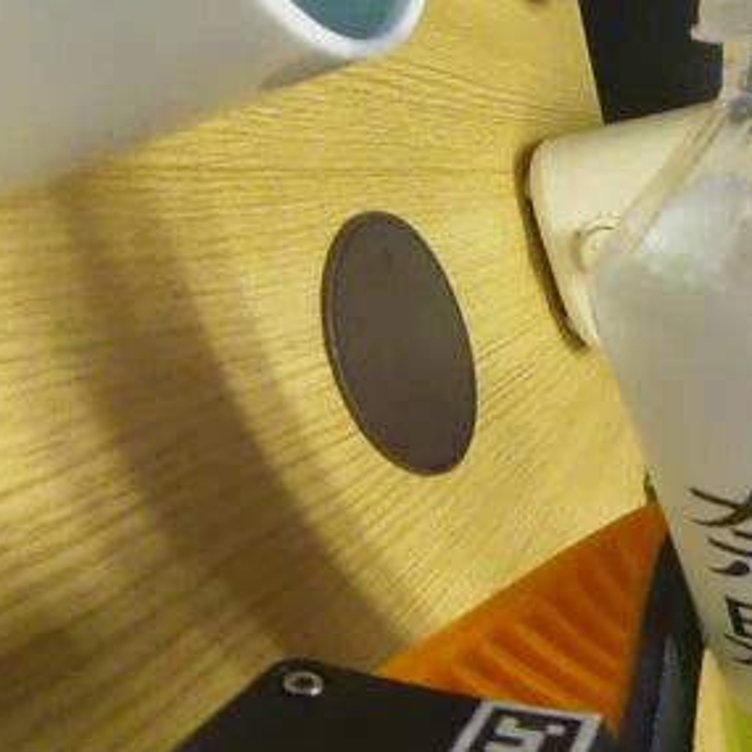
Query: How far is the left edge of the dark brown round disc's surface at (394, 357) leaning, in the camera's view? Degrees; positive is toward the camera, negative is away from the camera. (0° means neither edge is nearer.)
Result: 60
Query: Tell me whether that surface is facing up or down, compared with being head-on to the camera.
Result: up
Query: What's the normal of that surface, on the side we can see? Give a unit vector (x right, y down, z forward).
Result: [0.84, -0.18, -0.52]
